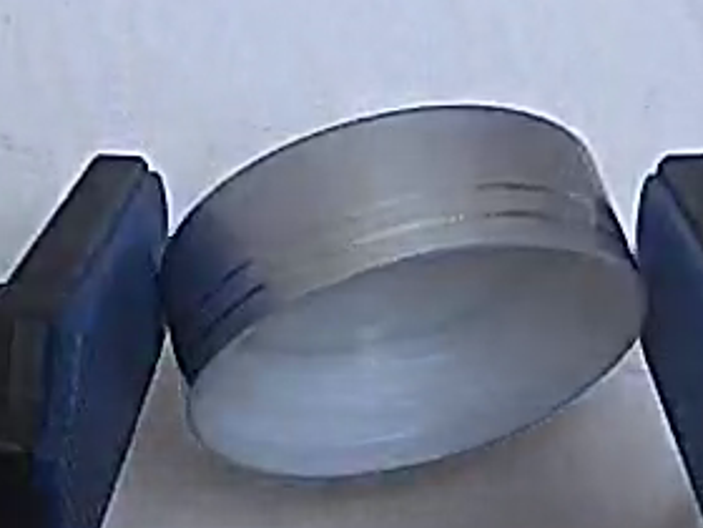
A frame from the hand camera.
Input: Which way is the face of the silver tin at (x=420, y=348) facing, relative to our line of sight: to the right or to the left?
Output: Right
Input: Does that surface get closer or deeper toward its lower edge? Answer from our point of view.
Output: Deeper
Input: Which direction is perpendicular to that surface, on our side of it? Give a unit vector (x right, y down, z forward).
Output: [0.21, 0.81, -0.55]
